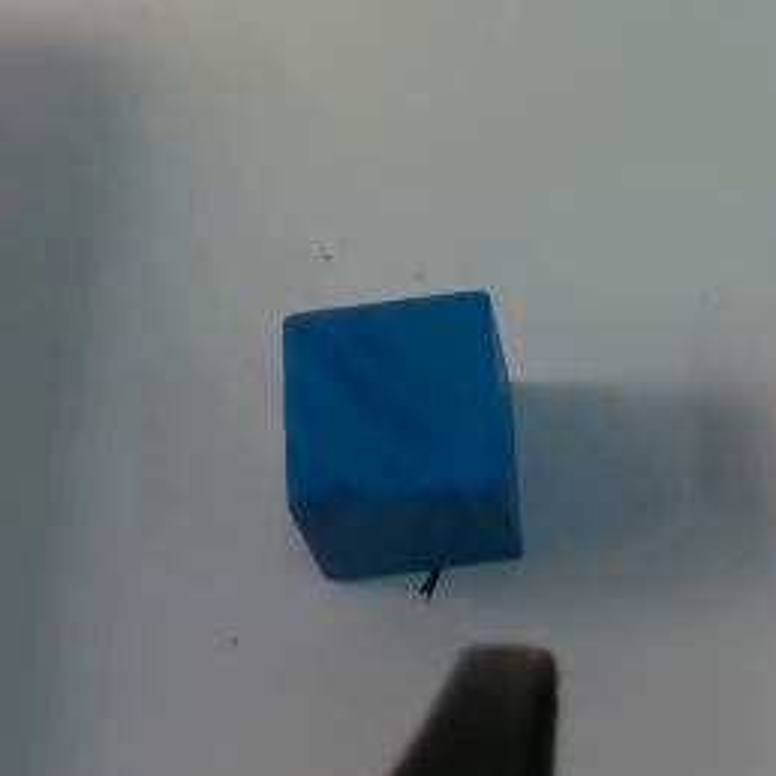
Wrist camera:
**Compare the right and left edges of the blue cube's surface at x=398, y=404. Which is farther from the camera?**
The left edge

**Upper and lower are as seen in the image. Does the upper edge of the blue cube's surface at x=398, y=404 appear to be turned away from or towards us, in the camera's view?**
Away from us

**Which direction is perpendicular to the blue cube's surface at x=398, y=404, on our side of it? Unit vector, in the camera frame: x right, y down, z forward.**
(-0.15, -0.44, -0.88)

